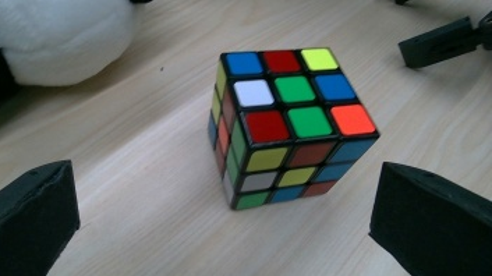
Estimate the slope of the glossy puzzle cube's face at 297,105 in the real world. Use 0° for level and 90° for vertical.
0 degrees
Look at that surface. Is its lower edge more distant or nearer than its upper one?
nearer
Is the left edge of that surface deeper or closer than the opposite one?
closer
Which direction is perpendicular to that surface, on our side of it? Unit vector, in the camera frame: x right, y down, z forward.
x=0.18, y=-0.59, z=-0.79
